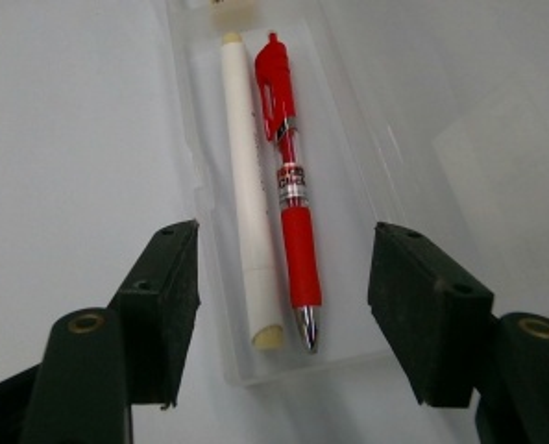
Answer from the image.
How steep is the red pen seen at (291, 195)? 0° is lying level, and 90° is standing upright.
0 degrees

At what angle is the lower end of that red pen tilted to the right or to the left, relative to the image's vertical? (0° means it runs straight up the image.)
8 degrees to the right

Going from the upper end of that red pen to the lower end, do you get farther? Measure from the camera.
No

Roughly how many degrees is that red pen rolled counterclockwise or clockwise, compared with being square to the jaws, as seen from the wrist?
6 degrees counterclockwise

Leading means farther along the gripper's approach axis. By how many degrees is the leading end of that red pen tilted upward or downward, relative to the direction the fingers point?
51 degrees upward

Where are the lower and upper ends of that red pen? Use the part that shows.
(313, 352) and (269, 32)

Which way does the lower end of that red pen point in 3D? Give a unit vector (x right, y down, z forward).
[0.11, 0.92, -0.37]

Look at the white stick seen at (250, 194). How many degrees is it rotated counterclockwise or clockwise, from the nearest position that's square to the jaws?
8 degrees counterclockwise

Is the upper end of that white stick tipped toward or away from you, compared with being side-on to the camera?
Away from me

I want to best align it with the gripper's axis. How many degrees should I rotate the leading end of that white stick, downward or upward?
Turn it 52 degrees downward

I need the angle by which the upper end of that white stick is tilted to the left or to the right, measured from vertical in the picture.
7 degrees to the left

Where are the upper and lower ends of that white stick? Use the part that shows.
(230, 33) and (270, 347)

